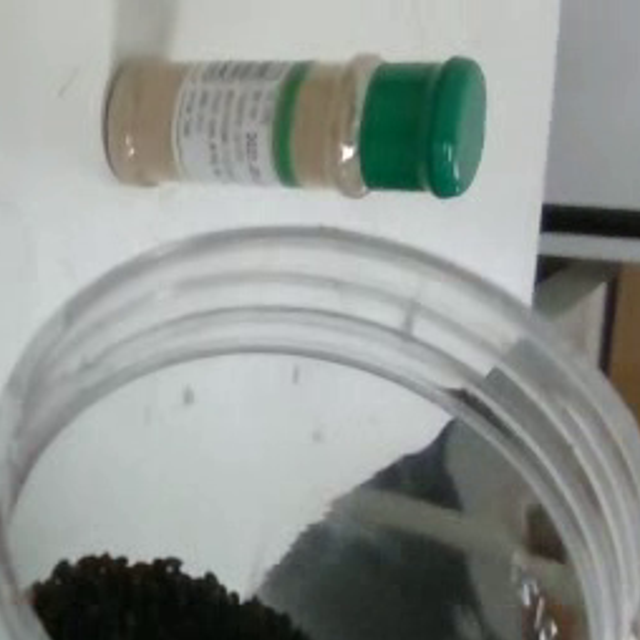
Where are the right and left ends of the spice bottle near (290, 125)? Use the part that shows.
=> (485, 129) and (105, 121)
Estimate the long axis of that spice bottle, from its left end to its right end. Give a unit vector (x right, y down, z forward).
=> [0.92, 0.11, -0.36]
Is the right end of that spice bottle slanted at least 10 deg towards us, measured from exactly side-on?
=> yes
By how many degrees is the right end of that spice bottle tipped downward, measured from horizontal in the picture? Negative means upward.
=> 1
